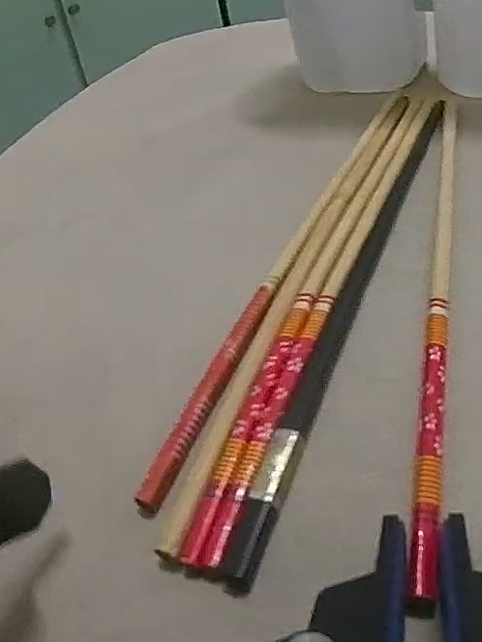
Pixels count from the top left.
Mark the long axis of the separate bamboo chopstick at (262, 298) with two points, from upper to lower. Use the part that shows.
(399, 96) and (143, 511)
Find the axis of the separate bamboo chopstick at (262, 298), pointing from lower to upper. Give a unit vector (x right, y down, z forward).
(0.43, -0.70, 0.57)
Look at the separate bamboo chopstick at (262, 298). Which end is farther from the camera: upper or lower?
the upper end
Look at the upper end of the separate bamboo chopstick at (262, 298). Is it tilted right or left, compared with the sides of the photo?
right
